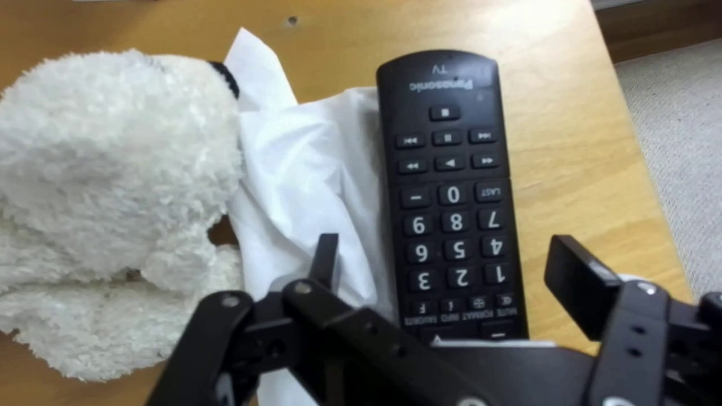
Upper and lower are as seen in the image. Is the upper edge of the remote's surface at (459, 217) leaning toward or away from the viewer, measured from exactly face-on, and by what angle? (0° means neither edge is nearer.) Away from the viewer by 4 degrees.
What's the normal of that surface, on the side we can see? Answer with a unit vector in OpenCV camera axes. [0.04, -0.10, -0.99]
